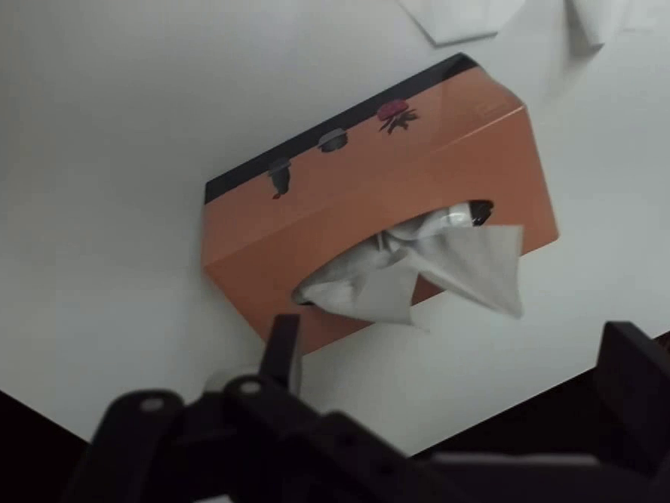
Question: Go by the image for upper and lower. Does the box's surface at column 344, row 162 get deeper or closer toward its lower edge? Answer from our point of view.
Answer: Closer

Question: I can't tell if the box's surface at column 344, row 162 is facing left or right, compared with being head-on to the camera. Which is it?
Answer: Left

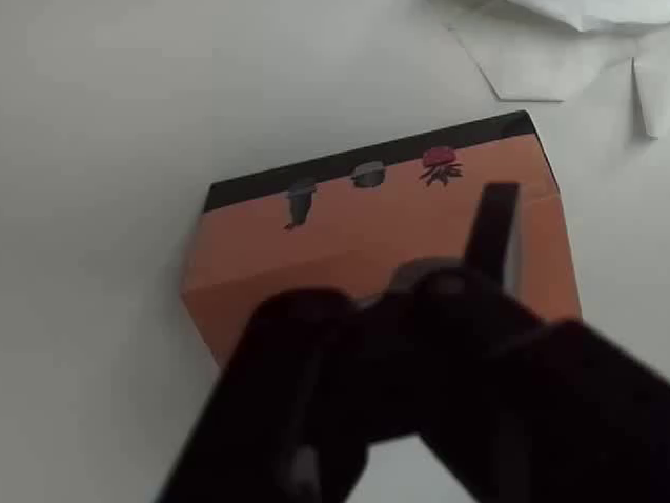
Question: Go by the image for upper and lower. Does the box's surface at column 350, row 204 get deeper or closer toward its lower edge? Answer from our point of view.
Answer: Closer

